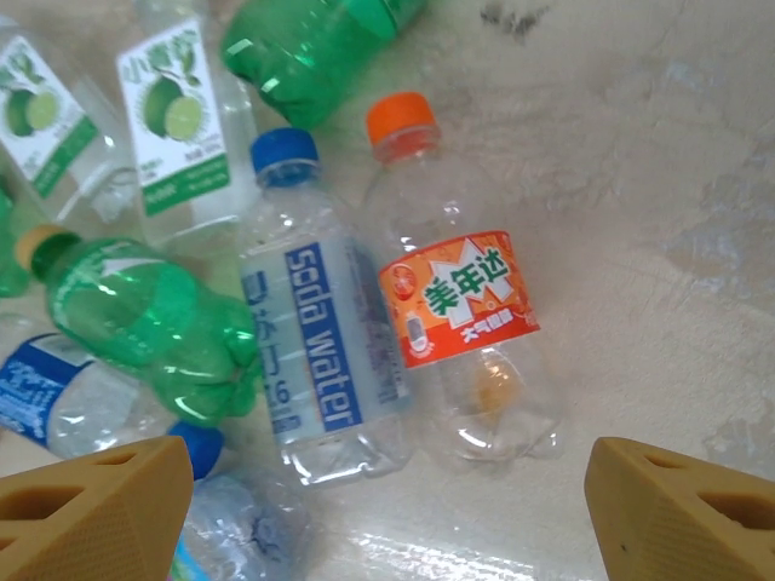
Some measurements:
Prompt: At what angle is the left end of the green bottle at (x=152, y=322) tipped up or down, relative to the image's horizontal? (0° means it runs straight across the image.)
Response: 36 degrees up

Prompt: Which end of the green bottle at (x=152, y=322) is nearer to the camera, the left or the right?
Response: right

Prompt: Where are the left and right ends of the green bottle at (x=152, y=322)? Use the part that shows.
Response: (x=28, y=231) and (x=257, y=400)

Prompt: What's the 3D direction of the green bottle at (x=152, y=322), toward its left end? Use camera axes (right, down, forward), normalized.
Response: (-0.83, -0.53, 0.18)

